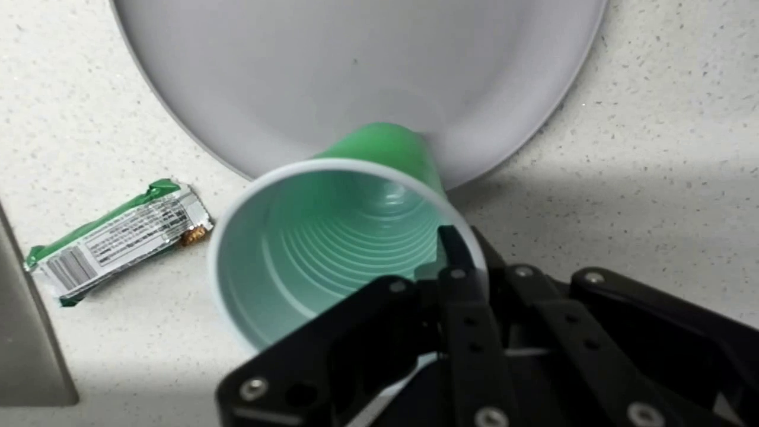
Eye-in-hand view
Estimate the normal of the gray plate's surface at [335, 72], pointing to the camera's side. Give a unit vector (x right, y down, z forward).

x=-0.05, y=0.39, z=-0.92

